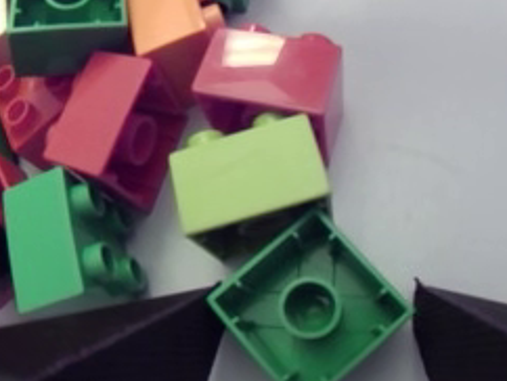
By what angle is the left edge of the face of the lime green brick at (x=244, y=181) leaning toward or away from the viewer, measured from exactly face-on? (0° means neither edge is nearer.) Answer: Away by 12°.
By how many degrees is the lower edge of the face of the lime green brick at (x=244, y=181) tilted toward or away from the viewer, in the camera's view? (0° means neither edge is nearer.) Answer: Toward by 18°.
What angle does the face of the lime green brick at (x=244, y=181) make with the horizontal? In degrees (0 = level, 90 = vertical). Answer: 1°.
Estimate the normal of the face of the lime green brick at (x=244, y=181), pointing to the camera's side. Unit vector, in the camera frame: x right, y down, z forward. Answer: (-0.18, -0.29, -0.94)
